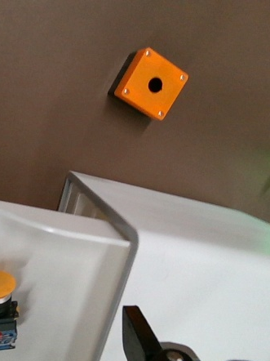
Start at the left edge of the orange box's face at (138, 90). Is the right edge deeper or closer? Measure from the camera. Deeper.
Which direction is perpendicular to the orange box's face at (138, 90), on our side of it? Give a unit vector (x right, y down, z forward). x=0.39, y=0.26, z=-0.89
